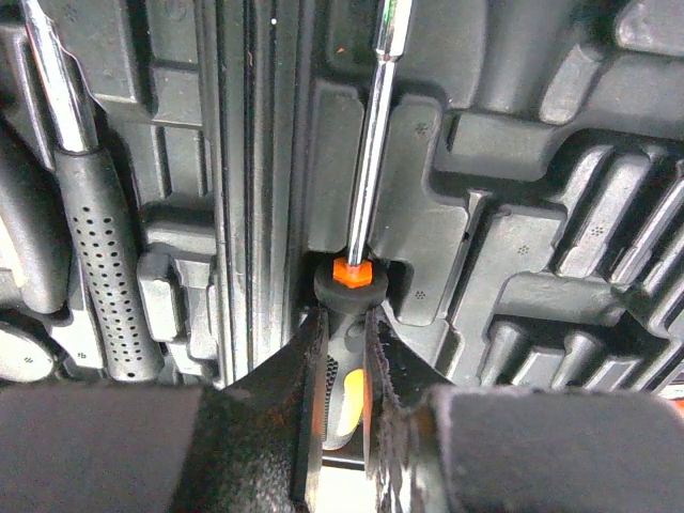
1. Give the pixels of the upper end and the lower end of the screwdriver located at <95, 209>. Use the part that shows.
<38, 0> and <141, 382>
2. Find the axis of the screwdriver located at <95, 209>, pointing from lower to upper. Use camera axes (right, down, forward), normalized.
x=0.11, y=-0.82, z=-0.57
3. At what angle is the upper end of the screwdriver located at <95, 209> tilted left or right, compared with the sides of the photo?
15 deg left
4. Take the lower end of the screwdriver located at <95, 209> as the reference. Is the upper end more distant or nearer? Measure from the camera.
Nearer
